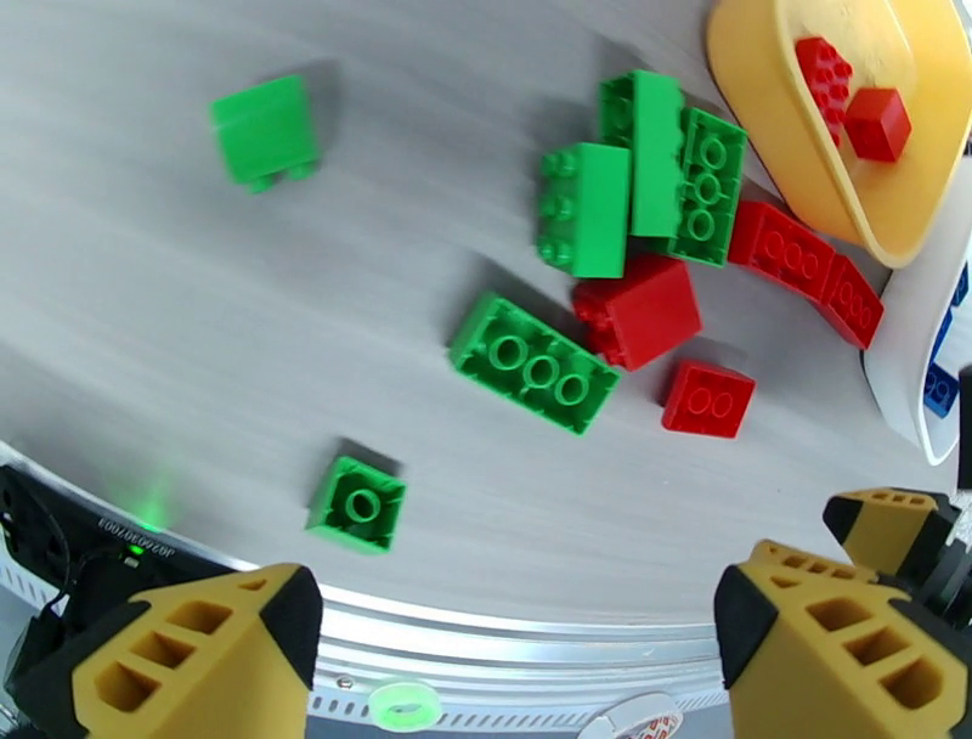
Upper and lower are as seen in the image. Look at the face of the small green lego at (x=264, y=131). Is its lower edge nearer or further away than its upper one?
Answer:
further away
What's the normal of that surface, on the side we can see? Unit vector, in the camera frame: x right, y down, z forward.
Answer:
[0.28, 0.63, -0.73]
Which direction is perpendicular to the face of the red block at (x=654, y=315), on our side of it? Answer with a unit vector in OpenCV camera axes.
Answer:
[0.25, 0.33, -0.91]
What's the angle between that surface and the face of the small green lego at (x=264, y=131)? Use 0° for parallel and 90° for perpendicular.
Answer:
20 degrees
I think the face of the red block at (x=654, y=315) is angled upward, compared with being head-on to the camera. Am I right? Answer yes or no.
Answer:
no
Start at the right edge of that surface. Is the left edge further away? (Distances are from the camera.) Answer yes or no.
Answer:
no
